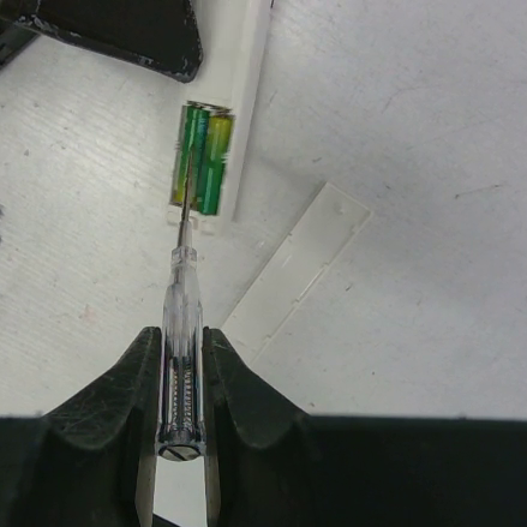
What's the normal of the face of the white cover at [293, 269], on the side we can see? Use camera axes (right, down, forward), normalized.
x=0.03, y=0.39, z=-0.92

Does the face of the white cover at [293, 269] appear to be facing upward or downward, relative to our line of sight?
downward

